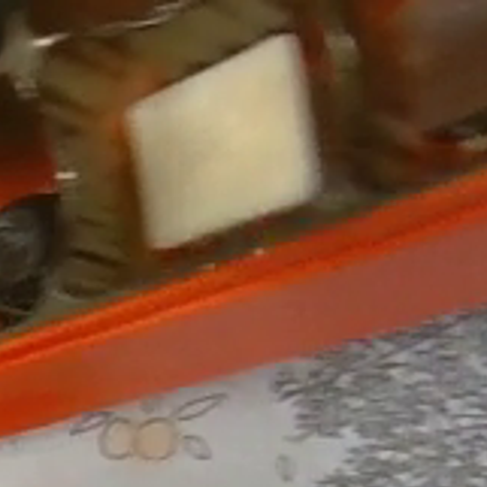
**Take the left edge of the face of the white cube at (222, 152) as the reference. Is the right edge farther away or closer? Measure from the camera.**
Closer

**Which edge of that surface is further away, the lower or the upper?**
Upper

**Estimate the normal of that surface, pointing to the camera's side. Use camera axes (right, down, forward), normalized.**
[-0.31, -0.27, -0.91]

